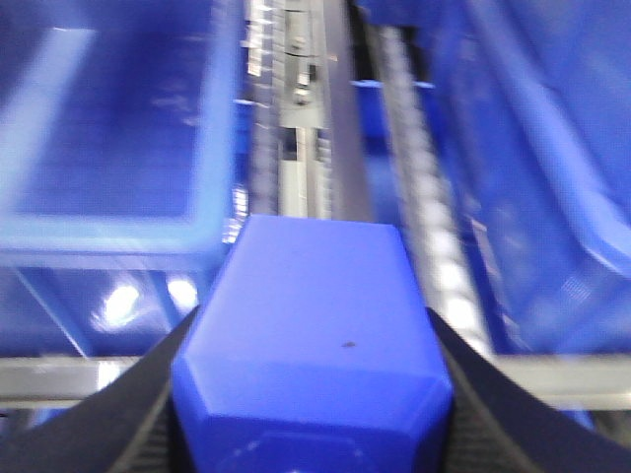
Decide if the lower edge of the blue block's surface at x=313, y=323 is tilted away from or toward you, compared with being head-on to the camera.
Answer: Toward.
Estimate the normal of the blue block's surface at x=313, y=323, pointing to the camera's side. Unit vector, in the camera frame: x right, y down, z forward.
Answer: x=0.04, y=-0.89, z=-0.44
